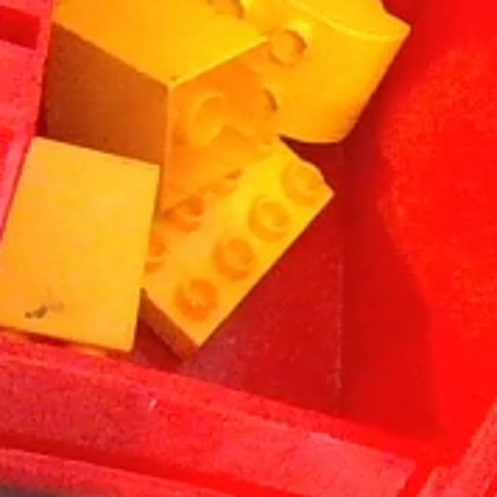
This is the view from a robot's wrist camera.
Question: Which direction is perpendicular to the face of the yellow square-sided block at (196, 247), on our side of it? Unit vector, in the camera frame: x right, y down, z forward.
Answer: [0.49, -0.43, -0.76]

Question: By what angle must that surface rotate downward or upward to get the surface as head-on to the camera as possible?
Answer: Turn it 29 degrees downward

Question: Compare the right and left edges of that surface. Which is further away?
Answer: The right edge

